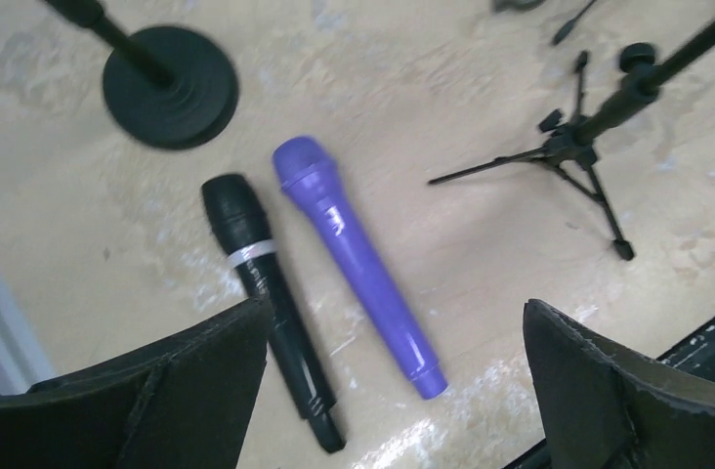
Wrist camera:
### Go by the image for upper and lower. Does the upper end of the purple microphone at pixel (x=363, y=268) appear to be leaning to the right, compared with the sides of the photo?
no

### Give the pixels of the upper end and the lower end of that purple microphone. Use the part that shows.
(x=288, y=140) and (x=438, y=395)

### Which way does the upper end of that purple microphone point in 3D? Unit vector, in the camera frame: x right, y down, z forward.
x=-0.50, y=-0.86, z=0.05

